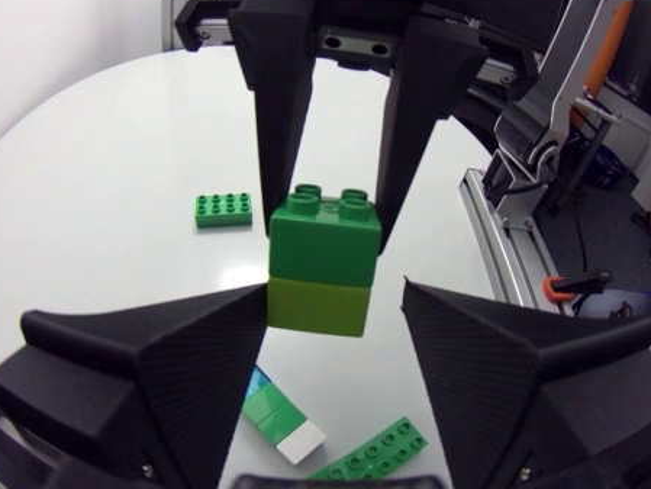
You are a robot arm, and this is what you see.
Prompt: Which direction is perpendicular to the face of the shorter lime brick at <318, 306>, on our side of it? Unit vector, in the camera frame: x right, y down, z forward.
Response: (-0.10, 0.36, -0.93)

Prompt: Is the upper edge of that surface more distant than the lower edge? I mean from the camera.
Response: No

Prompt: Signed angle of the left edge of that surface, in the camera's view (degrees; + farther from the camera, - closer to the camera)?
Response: 8

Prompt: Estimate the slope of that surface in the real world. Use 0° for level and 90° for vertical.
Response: 62 degrees

